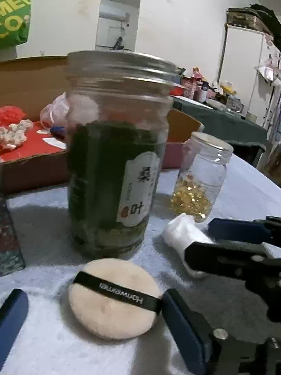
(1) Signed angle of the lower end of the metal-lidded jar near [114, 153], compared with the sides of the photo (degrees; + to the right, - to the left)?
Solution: -5
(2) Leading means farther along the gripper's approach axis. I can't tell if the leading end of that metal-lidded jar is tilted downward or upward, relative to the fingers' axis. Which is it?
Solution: Down
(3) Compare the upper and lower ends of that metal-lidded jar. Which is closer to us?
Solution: Upper
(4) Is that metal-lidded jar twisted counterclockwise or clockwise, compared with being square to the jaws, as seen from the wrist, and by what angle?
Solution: 2 degrees CW
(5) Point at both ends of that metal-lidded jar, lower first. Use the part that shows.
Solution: [104, 257] and [122, 51]
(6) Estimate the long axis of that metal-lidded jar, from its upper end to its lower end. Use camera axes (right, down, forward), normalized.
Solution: x=-0.16, y=0.88, z=0.45
